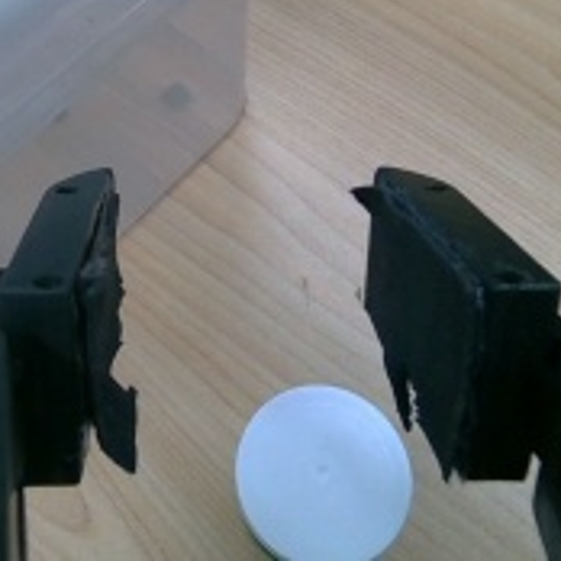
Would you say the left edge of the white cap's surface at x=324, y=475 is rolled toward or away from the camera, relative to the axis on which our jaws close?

Away

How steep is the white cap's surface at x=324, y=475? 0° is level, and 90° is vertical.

3 deg

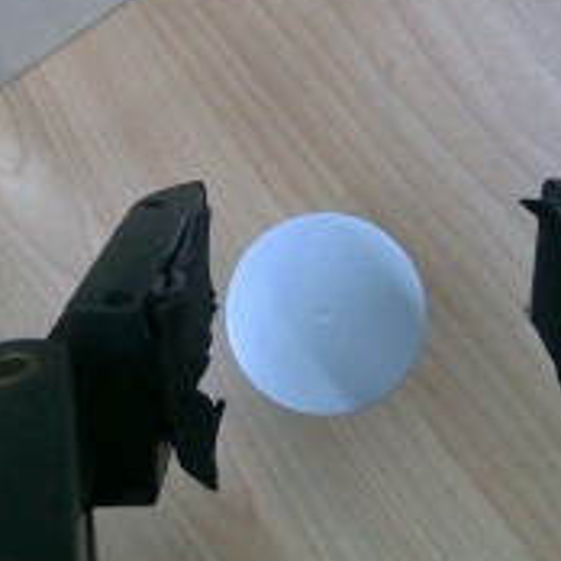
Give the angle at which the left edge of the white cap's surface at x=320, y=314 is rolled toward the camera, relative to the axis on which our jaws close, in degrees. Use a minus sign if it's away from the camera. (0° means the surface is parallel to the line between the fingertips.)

-4

